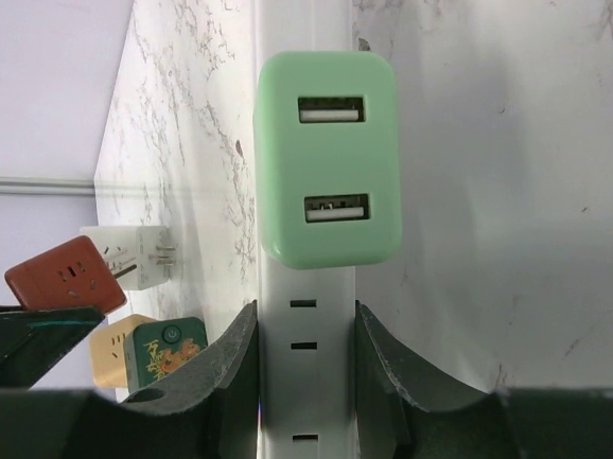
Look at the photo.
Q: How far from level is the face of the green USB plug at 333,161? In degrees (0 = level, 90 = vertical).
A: 60 deg
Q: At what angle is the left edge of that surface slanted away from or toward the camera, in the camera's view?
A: toward the camera by 7 deg
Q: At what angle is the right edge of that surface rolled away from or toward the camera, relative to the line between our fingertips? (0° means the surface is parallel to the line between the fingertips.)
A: away from the camera by 5 deg
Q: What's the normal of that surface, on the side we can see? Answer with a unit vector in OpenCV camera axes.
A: (0.06, -0.05, -1.00)
